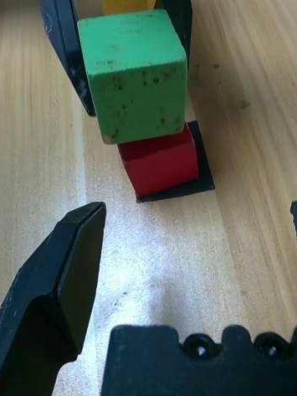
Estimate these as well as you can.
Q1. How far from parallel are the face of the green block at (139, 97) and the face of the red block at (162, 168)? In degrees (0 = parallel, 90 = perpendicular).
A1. 7°

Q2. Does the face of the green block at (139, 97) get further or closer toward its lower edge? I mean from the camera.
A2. Further

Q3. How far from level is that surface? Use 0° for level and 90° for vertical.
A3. 86°

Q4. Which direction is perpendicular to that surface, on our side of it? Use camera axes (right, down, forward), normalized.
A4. [0.15, 0.82, -0.55]

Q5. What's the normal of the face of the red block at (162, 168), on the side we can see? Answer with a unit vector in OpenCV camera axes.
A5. [0.26, 0.83, -0.50]

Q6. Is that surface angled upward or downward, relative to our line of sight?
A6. Down

